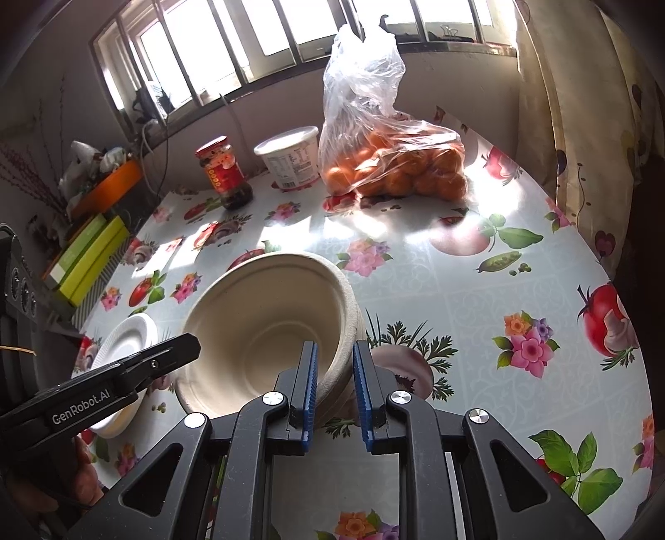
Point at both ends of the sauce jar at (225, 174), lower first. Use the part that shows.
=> (240, 206) and (210, 141)
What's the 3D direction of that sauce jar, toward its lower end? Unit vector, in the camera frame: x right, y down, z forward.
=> (0.24, 0.72, 0.65)
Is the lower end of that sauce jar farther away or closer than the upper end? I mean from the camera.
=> Farther away
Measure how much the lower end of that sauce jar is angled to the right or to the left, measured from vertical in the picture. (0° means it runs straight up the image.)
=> 25° to the right
